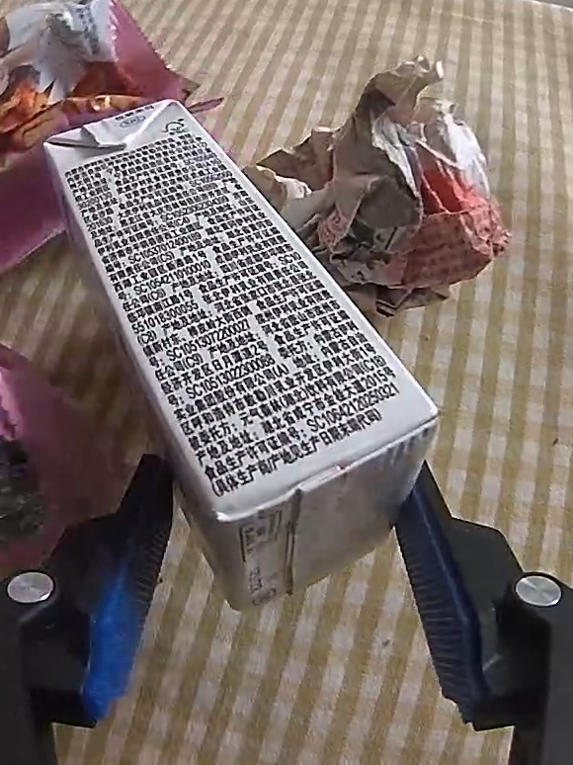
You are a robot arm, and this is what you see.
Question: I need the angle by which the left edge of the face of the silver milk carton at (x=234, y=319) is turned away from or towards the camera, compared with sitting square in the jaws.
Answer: 1 degree away

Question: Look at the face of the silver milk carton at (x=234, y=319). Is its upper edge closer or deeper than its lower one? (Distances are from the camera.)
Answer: deeper

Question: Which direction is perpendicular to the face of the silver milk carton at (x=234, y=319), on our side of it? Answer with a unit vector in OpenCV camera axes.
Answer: x=0.00, y=-0.54, z=-0.84

